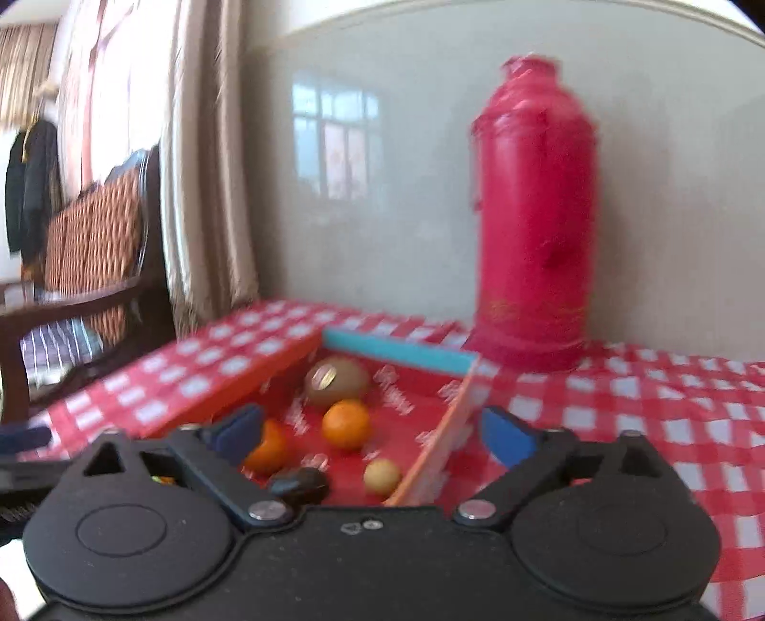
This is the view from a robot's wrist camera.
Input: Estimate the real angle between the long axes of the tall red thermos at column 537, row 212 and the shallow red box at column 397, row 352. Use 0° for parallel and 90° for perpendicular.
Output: 86 degrees.
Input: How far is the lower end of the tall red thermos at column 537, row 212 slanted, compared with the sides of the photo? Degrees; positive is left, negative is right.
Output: -2
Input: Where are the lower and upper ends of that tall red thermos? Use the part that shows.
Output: column 532, row 372 and column 519, row 55
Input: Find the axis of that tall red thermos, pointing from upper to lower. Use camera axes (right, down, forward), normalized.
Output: x=0.10, y=0.95, z=0.31
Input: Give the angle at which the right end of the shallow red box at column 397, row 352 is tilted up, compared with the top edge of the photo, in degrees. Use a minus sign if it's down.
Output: -12
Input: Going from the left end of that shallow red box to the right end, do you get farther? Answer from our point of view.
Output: No.
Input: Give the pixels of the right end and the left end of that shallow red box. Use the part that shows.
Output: column 473, row 367 and column 322, row 336
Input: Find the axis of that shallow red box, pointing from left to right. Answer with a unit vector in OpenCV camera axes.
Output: x=0.88, y=0.13, z=-0.45
